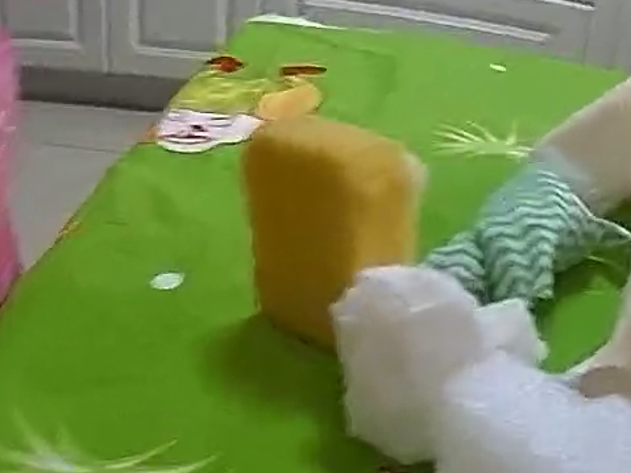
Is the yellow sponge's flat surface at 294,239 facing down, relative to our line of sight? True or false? true
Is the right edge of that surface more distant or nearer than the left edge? nearer
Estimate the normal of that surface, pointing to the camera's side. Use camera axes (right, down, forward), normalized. (-0.66, 0.39, -0.65)
